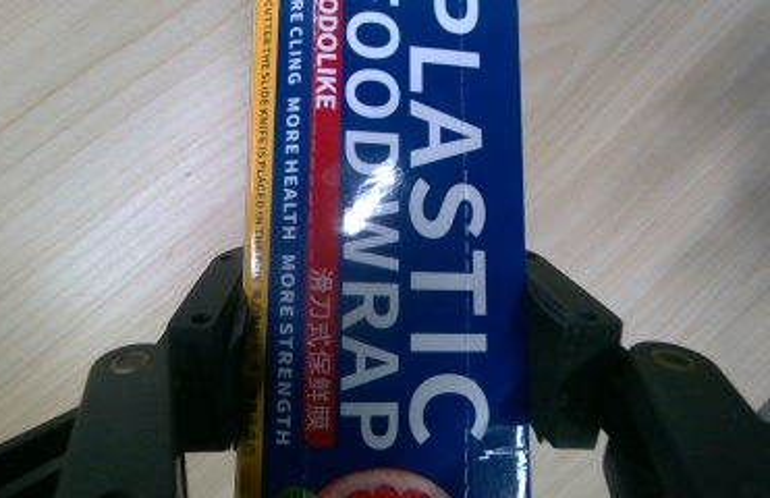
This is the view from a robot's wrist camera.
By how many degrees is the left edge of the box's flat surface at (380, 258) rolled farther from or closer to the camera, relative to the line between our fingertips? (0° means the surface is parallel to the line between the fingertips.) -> Closer by 4 degrees
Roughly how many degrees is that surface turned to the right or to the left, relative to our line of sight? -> Right by 11 degrees
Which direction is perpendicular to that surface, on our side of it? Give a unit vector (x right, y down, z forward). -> x=0.19, y=-0.15, z=-0.97
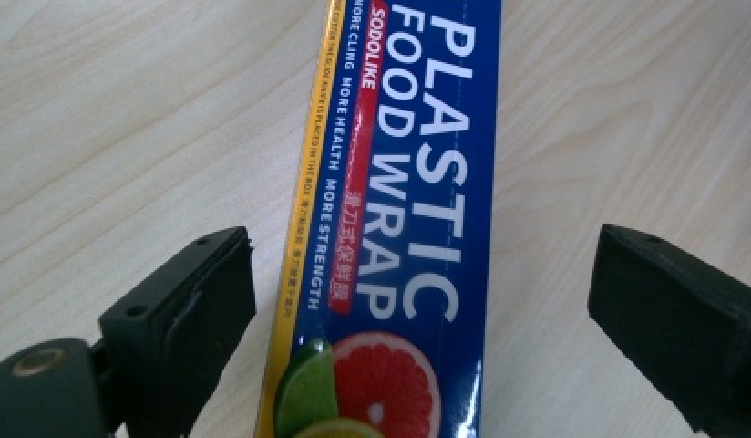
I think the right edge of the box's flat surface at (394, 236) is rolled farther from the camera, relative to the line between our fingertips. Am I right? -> Yes
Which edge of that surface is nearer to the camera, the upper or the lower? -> Lower
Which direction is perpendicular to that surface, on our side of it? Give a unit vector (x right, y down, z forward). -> x=0.17, y=-0.23, z=-0.96
